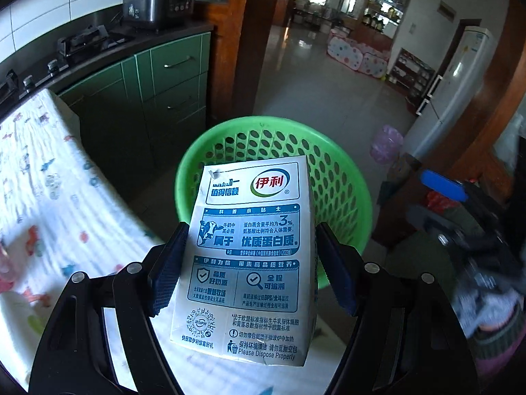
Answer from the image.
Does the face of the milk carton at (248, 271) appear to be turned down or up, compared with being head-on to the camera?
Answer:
Up.
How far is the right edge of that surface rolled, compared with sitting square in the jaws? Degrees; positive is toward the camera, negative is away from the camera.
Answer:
14
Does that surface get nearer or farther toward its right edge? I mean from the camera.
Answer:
Nearer.
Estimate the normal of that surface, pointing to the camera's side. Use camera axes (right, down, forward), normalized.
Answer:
[-0.20, -0.55, -0.81]
